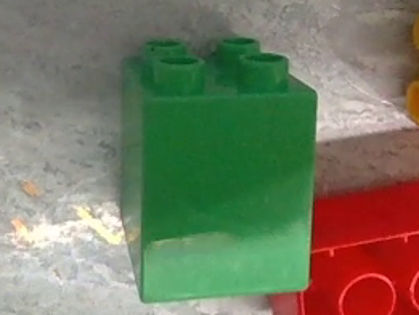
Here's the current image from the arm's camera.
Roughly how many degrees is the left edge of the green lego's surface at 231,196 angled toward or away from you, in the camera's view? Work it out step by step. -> Normal (right, down, forward): [0.24, 0.36, -0.90]
Result: toward by 17 degrees
